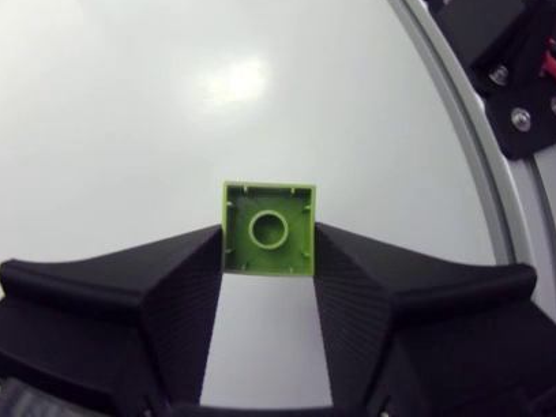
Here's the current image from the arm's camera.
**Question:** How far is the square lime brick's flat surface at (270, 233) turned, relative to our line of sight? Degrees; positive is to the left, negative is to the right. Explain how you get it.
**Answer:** Normal (right, down, forward): (0.01, -0.07, -1.00)
Result: 1

